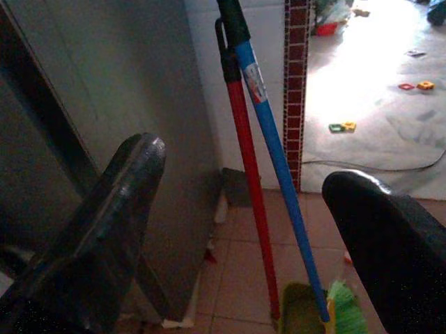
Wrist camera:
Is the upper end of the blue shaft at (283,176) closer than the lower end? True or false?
True.
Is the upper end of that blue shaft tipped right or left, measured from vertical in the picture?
Left.
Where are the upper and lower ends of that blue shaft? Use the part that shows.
(243,42) and (326,321)
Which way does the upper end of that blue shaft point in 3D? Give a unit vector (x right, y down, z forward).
x=-0.34, y=-0.78, z=-0.53
